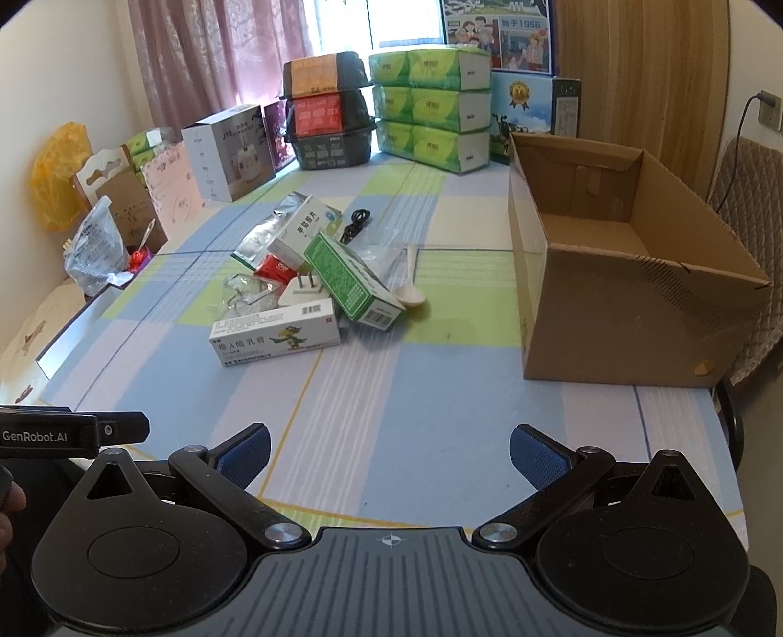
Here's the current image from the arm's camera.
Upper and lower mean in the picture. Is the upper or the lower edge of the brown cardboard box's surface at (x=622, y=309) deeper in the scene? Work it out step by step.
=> Normal (right, down, forward): [-0.21, 0.66, -0.72]
Result: the lower edge
